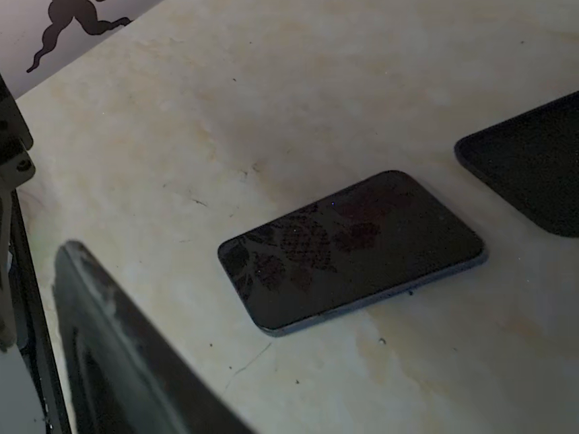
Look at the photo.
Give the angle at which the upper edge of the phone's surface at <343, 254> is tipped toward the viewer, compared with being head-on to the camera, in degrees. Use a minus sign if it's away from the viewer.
-29
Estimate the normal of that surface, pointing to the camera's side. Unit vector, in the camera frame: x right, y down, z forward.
x=-0.25, y=-0.51, z=-0.83
